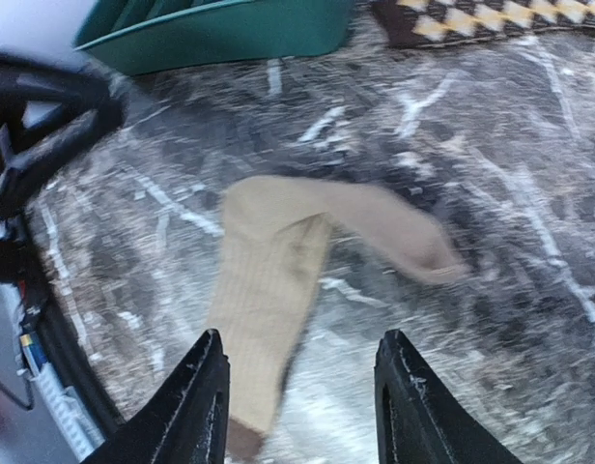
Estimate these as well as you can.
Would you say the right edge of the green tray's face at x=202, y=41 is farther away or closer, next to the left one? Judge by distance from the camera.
Closer

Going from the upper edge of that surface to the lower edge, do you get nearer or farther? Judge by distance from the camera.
Farther

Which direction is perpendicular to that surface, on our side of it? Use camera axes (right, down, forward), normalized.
(-0.19, 0.98, -0.01)

